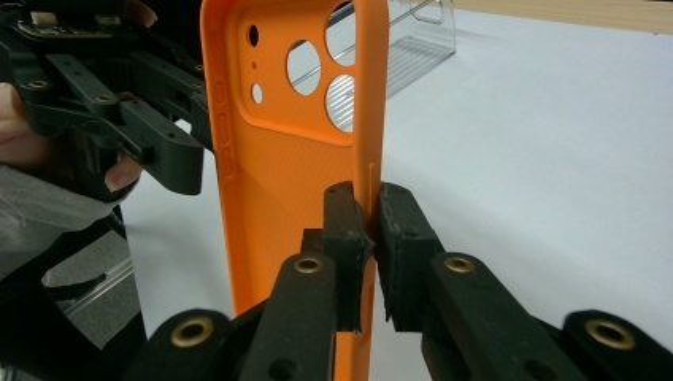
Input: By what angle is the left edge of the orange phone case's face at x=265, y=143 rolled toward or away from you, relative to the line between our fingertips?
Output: Away from me by 29 deg.
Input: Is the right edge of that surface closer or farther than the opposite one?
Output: Closer.
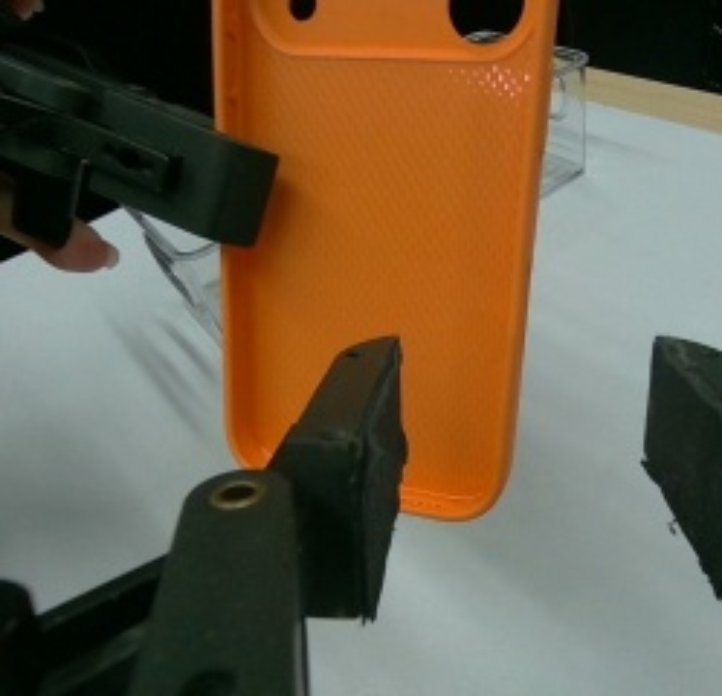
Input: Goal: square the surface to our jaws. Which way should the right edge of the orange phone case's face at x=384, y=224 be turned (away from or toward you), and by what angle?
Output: Turn it away from me by 17 deg.
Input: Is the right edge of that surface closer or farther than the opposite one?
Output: Closer.
